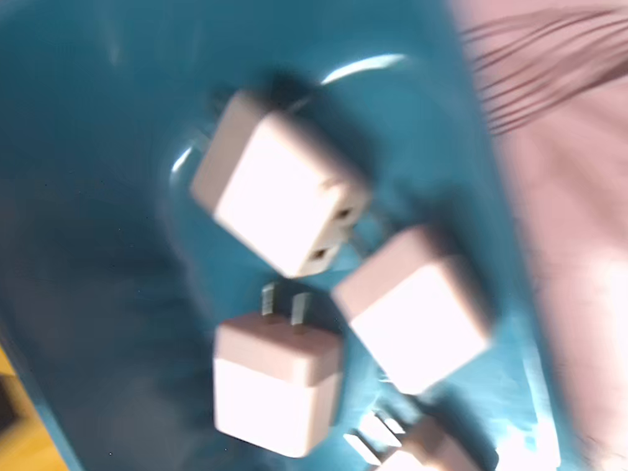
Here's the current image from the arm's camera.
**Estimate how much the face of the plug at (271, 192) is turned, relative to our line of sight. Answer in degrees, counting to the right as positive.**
-35

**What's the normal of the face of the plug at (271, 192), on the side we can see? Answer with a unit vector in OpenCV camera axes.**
(-0.51, 0.07, -0.86)

